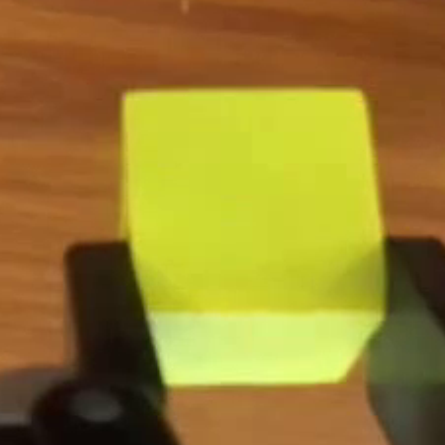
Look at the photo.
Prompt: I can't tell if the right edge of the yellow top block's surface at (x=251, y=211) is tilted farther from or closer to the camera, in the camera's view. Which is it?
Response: Farther

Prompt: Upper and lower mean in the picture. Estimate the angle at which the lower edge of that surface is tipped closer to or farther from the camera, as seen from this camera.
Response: Closer by 23°

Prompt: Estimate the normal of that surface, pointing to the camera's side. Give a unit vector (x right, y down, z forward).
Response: x=0.15, y=-0.38, z=-0.91

